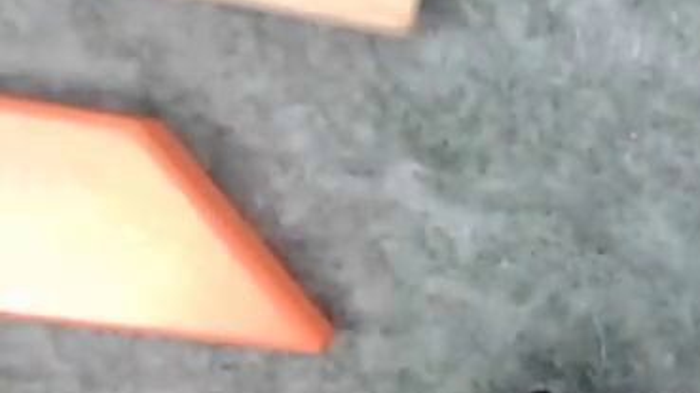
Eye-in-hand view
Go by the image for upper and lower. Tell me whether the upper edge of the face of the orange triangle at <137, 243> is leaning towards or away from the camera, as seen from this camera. Towards
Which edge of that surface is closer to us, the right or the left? Right
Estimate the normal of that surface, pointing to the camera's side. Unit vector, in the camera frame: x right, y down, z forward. x=-0.15, y=0.10, z=-0.98
